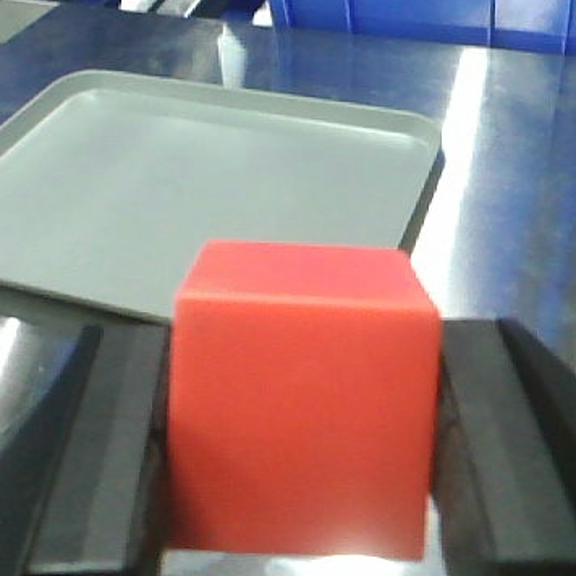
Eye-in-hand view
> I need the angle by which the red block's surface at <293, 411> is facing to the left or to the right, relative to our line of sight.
to the right by 2°
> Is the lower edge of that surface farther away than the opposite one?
yes
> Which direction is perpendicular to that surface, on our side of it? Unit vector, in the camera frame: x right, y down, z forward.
x=0.02, y=0.22, z=-0.97
